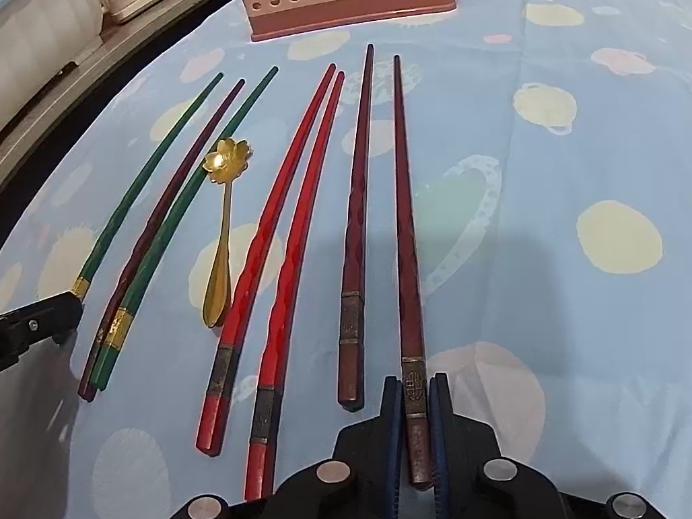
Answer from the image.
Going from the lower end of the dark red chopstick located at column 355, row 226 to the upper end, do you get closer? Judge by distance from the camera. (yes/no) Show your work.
Ends: upper column 370, row 44; lower column 349, row 410
Axis, lower to upper (right, down, forward): [0.05, -0.80, 0.60]
Result: No.
